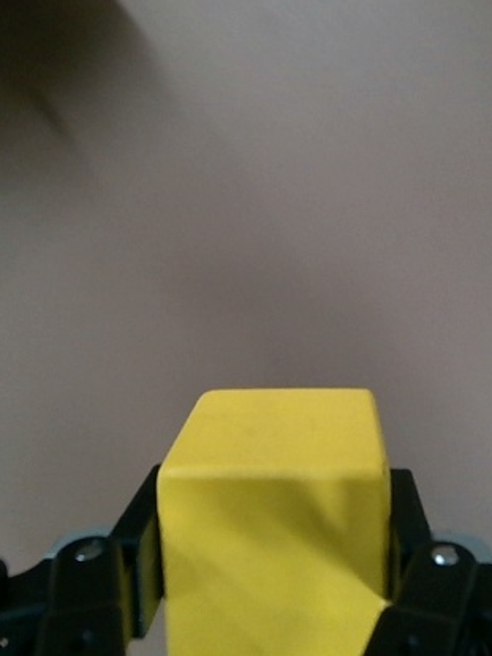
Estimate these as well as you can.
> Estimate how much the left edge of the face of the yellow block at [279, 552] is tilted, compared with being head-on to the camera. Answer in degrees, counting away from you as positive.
5
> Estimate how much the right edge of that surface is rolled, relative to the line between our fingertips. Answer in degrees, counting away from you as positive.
-1
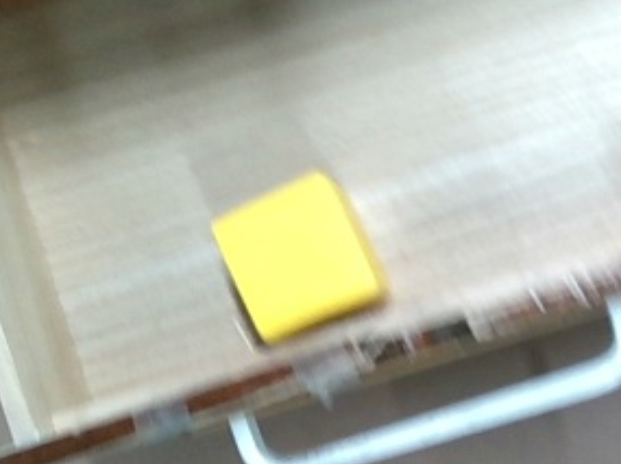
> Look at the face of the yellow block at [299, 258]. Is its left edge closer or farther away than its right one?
Farther away.
